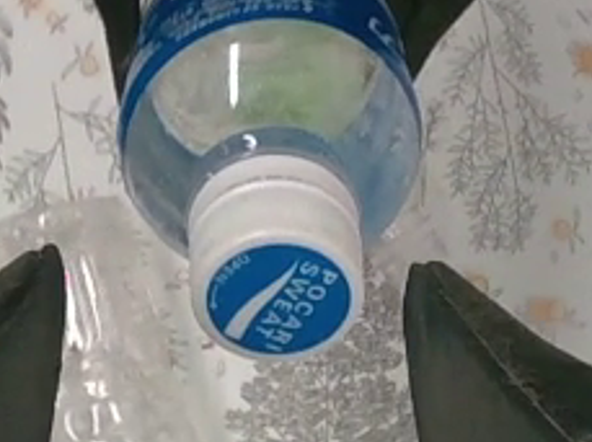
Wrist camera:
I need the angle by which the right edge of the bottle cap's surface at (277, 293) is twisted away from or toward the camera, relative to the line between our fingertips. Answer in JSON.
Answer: {"direction": "away", "degrees": 1}
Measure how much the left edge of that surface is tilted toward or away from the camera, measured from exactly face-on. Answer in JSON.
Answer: {"direction": "toward", "degrees": 2}
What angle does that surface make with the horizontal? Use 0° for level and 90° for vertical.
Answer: 50°
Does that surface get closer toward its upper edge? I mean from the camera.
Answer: yes
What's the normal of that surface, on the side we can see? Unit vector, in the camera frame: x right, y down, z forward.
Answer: (0.05, 0.58, -0.81)
